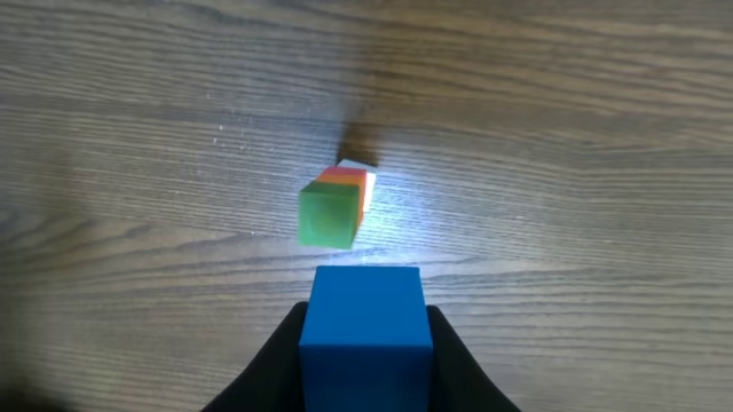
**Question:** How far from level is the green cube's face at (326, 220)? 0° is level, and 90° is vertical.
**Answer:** 1 degree.

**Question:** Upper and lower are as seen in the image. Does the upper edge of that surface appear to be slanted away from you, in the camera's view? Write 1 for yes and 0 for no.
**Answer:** 0

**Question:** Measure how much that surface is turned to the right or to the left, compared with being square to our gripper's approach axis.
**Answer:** Left by 3 degrees.

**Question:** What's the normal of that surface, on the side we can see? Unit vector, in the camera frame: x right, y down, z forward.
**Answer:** (-0.07, 0.23, -0.97)

